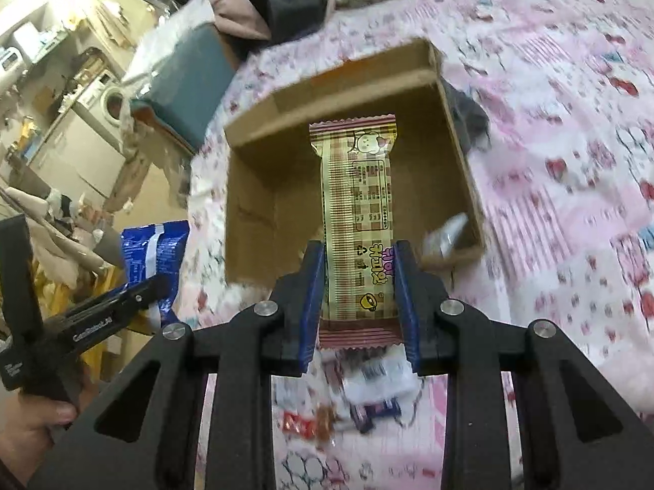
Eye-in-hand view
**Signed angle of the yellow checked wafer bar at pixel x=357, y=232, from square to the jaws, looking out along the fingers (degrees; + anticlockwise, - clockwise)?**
1

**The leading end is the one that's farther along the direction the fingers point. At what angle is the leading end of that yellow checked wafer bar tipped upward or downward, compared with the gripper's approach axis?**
up by 61 degrees

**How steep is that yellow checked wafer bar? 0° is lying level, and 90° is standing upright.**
24 degrees

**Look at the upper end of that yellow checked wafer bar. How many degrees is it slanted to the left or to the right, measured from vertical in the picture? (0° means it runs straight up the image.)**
0 degrees

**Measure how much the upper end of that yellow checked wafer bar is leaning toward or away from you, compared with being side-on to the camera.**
away by 3 degrees

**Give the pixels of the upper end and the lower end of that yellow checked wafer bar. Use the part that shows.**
x=357, y=114 and x=358, y=348

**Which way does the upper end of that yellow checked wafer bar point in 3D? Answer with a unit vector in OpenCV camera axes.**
x=0.01, y=-1.00, z=0.01

